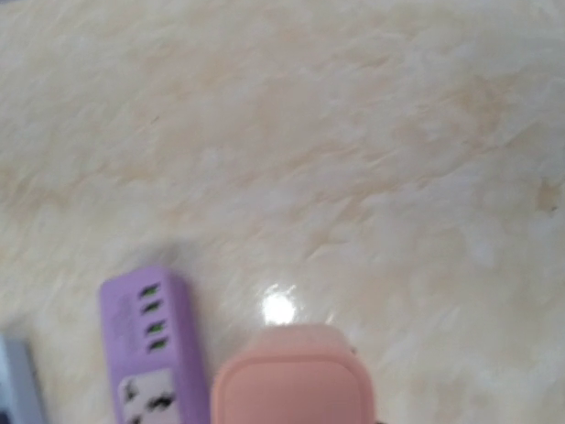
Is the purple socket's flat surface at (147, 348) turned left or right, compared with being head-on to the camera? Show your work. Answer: Normal (right, down, forward): [-0.23, -0.30, -0.93]
Result: Left
